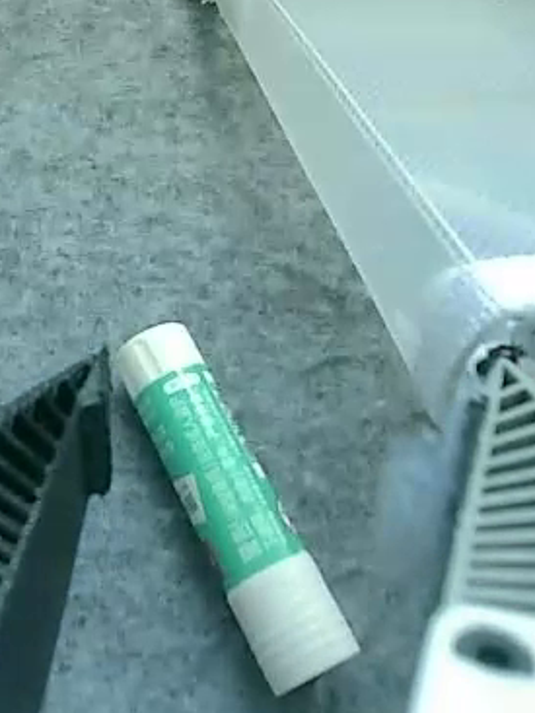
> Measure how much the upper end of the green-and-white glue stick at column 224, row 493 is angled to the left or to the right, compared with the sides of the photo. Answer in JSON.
{"direction": "left", "degrees": 26}
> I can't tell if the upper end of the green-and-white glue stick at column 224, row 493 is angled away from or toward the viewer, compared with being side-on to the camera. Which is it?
away
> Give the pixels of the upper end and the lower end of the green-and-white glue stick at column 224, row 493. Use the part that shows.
column 144, row 331 and column 314, row 676
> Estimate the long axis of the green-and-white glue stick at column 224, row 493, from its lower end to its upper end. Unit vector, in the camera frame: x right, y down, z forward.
[-0.46, -0.82, 0.33]
